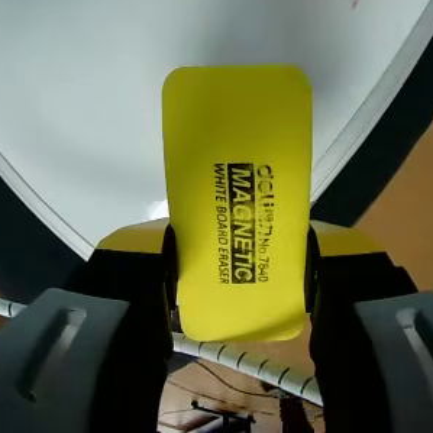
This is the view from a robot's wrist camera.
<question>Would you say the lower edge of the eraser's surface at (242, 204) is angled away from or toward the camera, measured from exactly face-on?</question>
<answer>away</answer>
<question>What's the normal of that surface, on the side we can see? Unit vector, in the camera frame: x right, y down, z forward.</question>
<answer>(-0.09, 0.33, -0.94)</answer>
